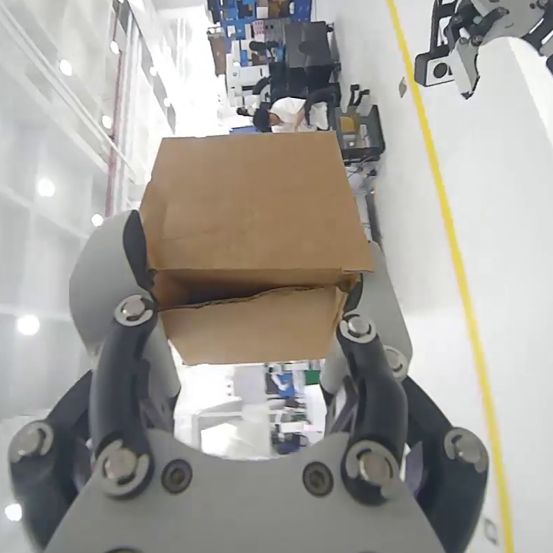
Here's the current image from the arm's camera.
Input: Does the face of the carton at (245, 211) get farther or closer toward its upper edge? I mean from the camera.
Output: Farther.
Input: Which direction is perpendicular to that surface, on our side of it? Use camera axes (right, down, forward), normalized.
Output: (0.03, -0.51, -0.86)
